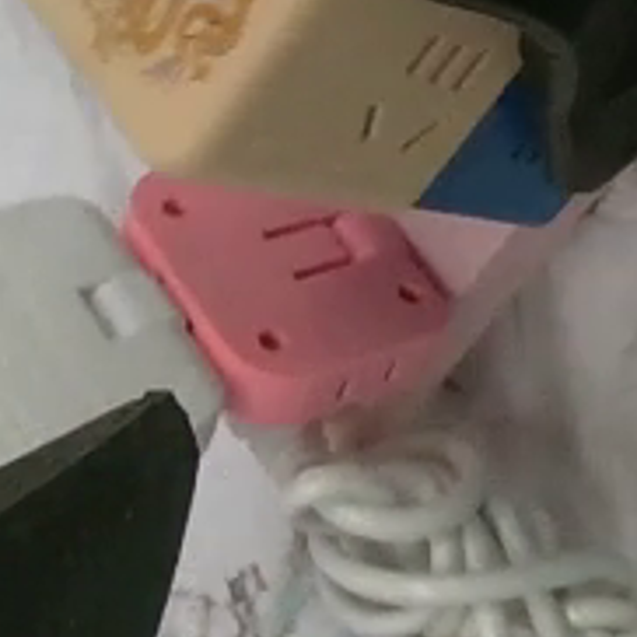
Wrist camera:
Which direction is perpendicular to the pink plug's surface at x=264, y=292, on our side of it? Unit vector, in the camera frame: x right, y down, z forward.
x=0.28, y=-0.55, z=-0.78
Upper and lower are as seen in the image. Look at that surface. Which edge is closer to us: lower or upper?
lower
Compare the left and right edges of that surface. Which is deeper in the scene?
right
